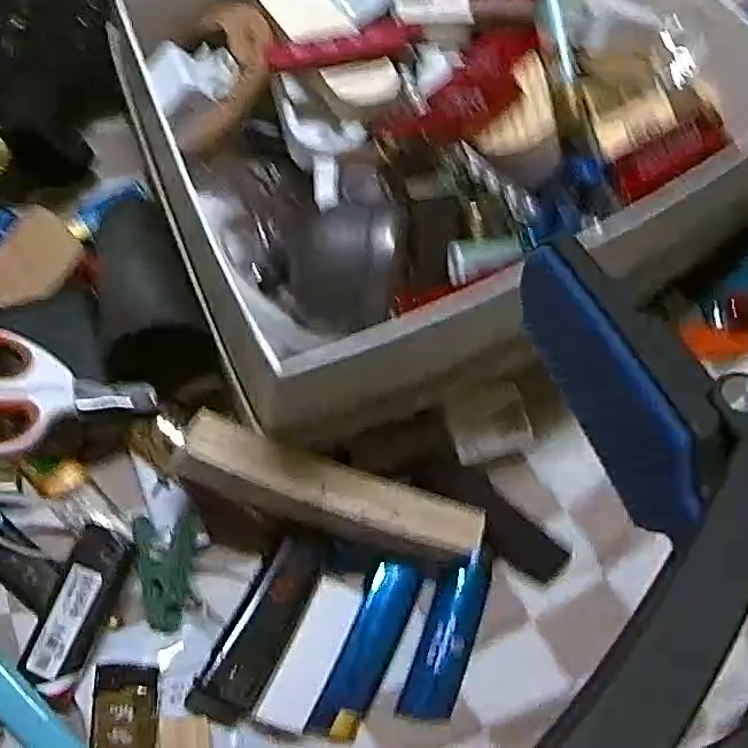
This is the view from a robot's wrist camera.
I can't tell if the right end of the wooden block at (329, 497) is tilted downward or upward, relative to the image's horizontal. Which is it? down
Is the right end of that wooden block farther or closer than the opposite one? farther
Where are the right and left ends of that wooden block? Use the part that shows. (481, 540) and (181, 440)
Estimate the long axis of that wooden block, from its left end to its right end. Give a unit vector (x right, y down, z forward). (0.89, 0.36, 0.29)
